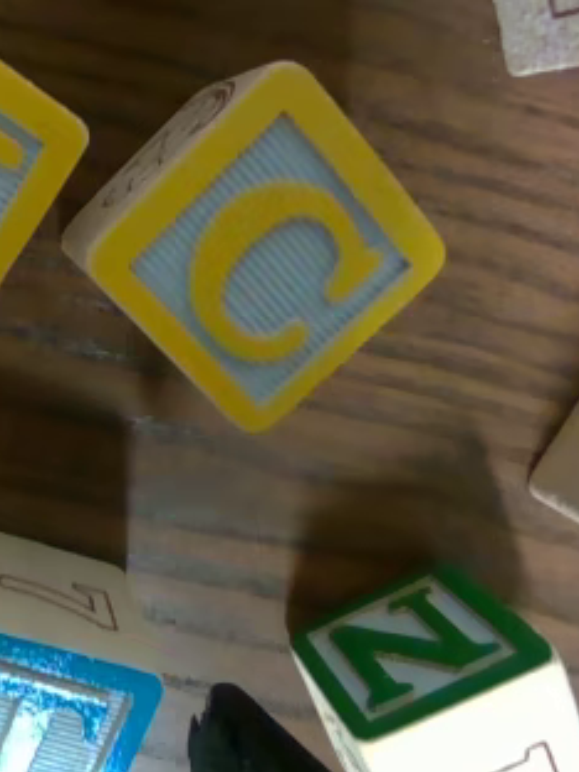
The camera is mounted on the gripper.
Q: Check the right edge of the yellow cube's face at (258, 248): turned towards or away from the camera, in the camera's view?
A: away from the camera
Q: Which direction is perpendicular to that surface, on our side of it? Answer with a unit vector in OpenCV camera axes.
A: (0.36, 0.24, -0.90)
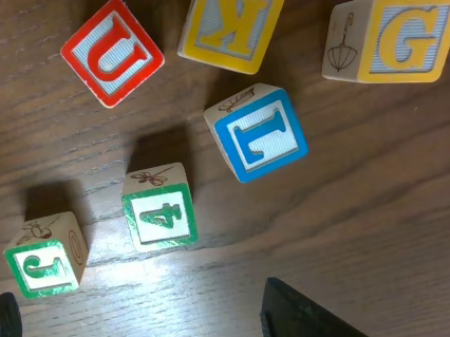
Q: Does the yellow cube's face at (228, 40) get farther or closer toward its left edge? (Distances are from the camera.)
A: closer
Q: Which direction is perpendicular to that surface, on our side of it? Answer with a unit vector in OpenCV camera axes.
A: (0.19, 0.30, -0.94)
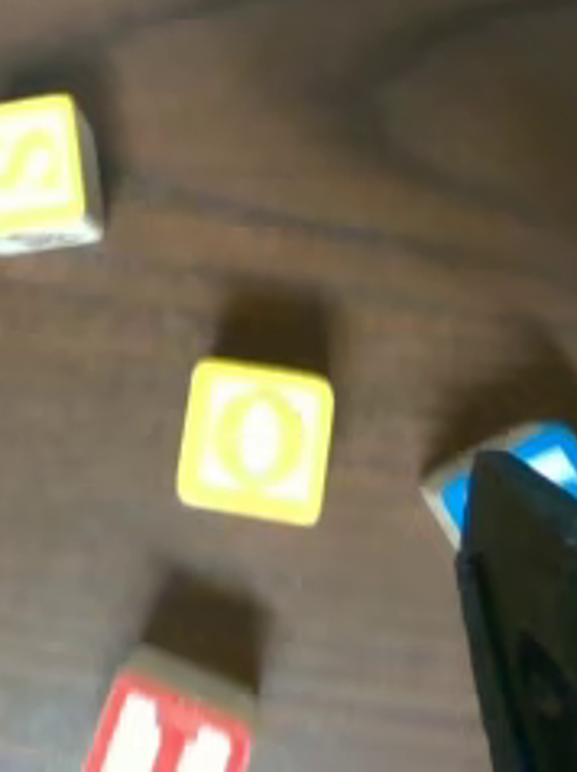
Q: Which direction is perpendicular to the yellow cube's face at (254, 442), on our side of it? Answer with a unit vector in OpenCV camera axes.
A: (0.00, -0.02, -1.00)
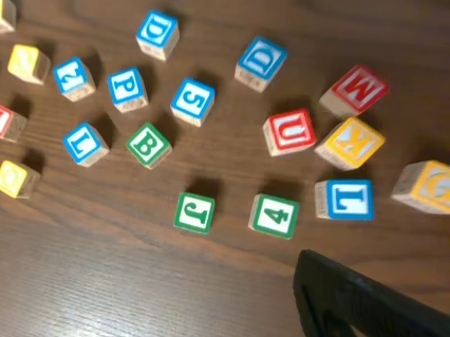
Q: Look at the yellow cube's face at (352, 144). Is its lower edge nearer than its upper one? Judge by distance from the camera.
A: yep
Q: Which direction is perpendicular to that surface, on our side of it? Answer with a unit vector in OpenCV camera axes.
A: (0.03, -0.11, -0.99)
